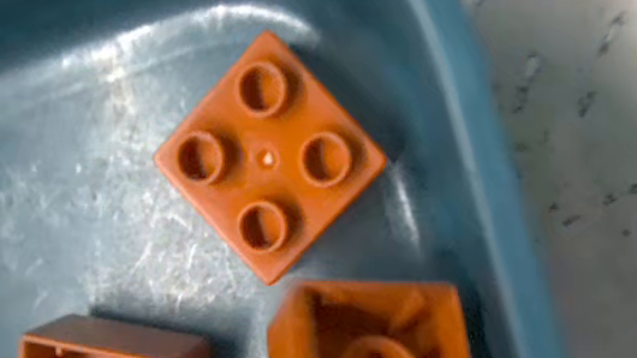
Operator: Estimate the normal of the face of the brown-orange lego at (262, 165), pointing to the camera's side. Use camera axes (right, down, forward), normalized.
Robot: x=-0.15, y=-0.03, z=-0.99
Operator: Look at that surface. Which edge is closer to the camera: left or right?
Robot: The right edge
